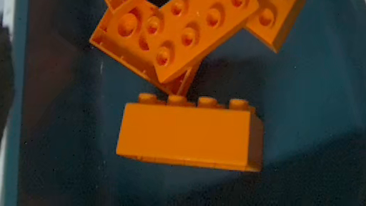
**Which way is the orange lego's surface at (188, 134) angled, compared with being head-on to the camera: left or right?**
Left

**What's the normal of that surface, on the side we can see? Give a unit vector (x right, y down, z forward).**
(-0.33, -0.14, -0.93)

